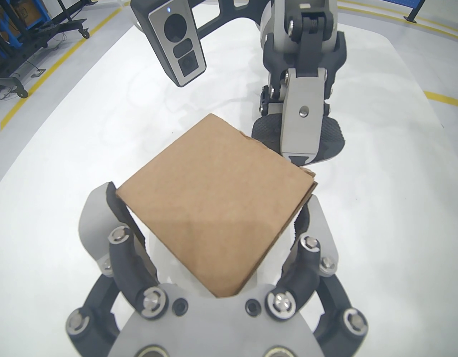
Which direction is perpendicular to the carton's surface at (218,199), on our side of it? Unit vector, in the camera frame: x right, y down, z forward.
[0.05, -0.48, -0.88]

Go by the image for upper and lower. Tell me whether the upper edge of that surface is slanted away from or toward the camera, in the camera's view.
Away.

